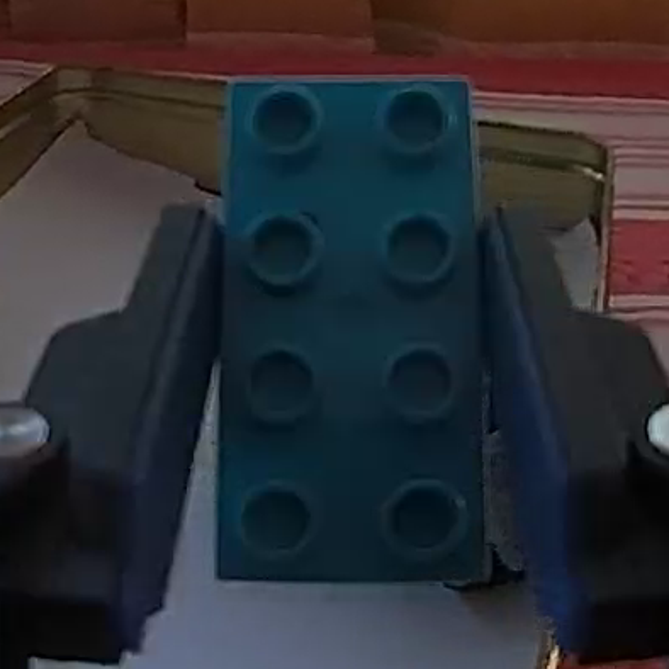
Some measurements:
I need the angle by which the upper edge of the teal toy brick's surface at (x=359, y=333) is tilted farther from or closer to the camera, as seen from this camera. farther by 10 degrees
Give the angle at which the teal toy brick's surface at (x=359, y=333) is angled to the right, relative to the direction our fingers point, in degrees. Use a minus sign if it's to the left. 0
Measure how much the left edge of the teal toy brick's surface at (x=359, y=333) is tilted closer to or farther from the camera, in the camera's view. closer by 1 degree
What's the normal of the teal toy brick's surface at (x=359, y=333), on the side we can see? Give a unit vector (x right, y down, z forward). (0.00, -0.18, -0.98)
